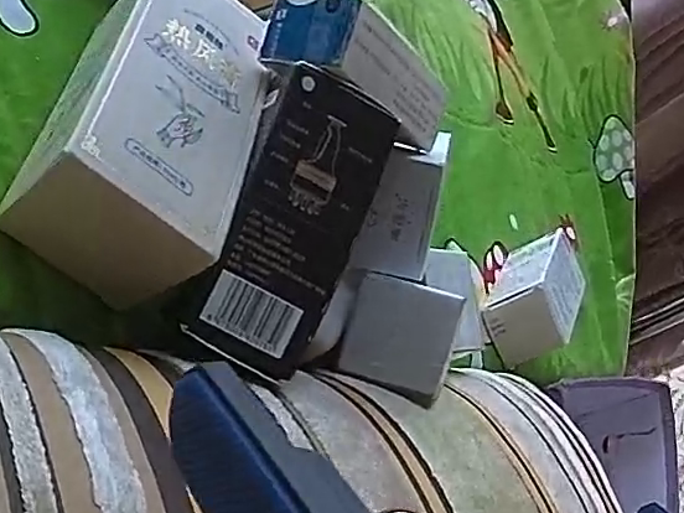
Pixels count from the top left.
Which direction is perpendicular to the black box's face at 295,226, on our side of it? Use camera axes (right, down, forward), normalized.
(0.40, 0.02, -0.92)
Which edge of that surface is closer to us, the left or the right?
Left
